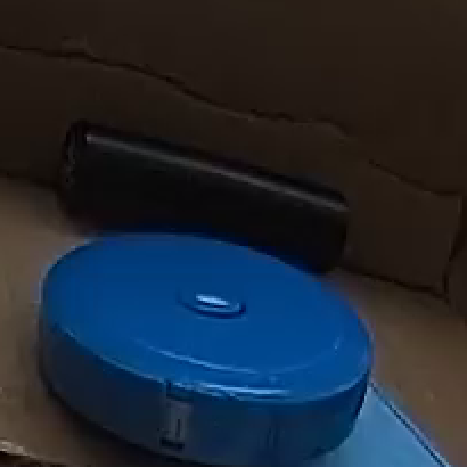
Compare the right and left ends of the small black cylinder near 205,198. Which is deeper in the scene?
right
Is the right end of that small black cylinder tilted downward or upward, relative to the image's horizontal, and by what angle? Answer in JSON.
{"direction": "down", "degrees": 12}
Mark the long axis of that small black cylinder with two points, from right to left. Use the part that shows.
350,230 and 59,171
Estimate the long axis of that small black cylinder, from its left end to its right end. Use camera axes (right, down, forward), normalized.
x=0.92, y=0.15, z=0.36
